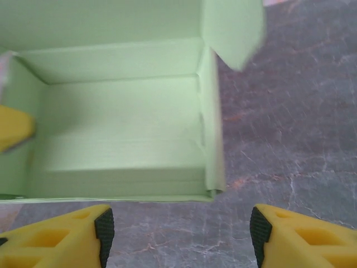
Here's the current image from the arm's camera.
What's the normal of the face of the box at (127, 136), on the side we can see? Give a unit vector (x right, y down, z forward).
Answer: (-0.05, -0.34, -0.94)
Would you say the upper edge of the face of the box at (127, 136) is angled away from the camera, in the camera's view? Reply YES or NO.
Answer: YES
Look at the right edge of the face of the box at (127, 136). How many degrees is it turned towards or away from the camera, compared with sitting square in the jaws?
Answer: Towards by 2°
